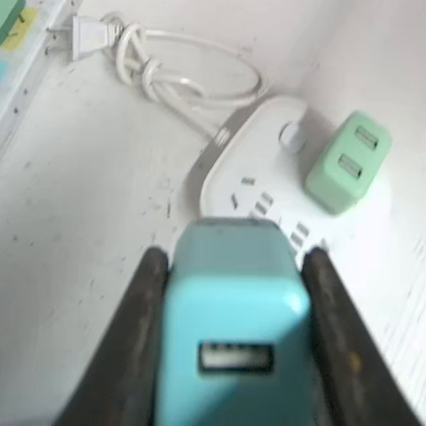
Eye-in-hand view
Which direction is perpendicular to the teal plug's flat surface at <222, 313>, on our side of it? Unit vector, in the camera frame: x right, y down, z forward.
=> (-0.02, 0.20, -0.98)
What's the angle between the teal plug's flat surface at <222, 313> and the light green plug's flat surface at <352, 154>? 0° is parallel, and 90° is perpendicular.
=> 23°
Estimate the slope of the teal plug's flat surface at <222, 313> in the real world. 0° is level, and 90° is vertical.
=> 24°
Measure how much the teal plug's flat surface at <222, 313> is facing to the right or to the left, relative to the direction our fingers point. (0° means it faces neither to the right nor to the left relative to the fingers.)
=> to the right by 1°
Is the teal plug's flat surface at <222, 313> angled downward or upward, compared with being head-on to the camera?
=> downward
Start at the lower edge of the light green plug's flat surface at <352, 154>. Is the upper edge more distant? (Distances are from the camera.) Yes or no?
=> yes
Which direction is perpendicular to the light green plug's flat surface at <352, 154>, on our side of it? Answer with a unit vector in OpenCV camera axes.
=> (0.01, -0.20, -0.98)
